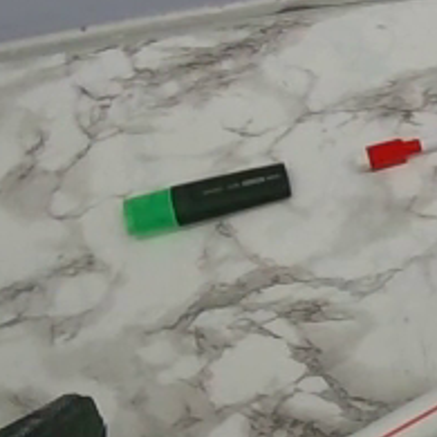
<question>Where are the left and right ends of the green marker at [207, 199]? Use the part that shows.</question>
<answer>[123, 220] and [288, 179]</answer>
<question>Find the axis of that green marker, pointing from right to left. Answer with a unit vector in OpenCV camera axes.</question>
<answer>[-0.96, 0.25, 0.13]</answer>
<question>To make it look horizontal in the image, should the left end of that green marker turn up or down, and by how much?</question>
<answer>Turn it 14 deg up</answer>
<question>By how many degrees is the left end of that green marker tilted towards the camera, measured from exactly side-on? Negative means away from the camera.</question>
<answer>-8</answer>
